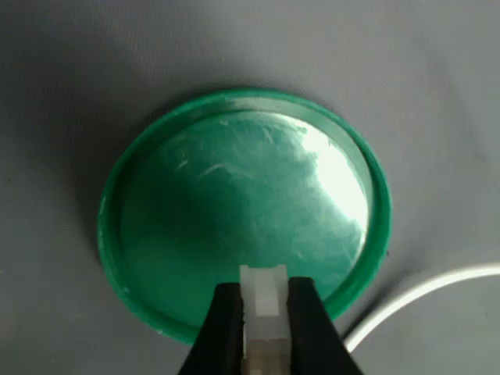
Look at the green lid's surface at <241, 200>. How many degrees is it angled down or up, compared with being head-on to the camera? 25 degrees down
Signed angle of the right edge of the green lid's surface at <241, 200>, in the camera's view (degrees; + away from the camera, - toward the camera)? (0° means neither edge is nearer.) 1
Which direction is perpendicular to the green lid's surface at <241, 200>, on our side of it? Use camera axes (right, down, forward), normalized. x=0.03, y=0.40, z=-0.92
